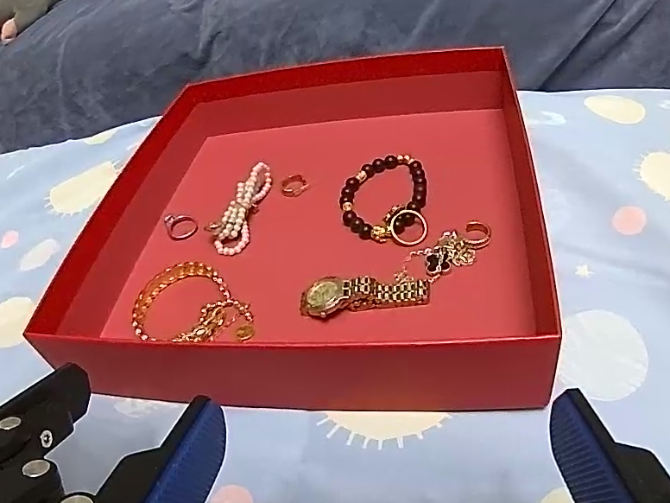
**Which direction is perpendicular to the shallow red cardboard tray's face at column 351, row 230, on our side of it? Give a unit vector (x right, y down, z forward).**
[-0.21, -0.70, -0.68]

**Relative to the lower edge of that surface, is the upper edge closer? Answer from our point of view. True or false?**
false

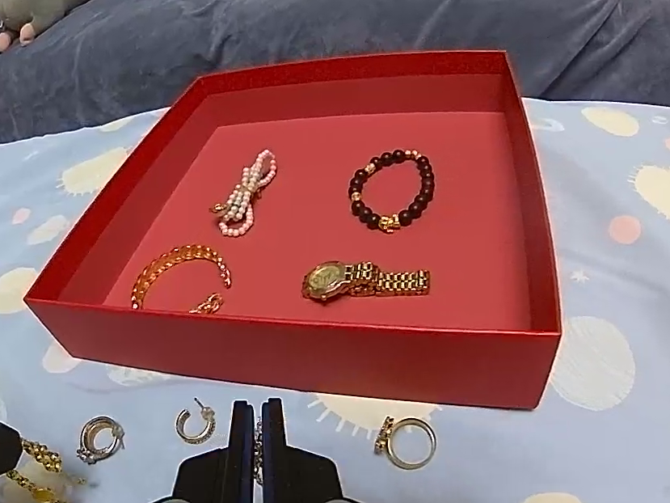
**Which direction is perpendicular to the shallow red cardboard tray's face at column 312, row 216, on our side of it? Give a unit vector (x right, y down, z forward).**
[-0.17, -0.71, -0.68]

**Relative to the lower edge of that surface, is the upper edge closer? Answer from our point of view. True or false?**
false

